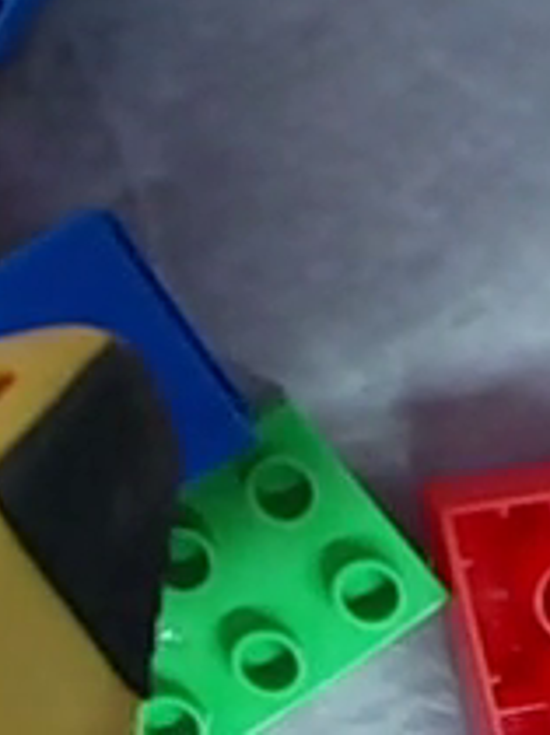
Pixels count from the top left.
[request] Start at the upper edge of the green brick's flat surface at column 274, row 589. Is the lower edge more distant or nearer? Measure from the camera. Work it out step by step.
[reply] Normal (right, down, forward): [0.06, 0.08, -0.99]
Result: more distant
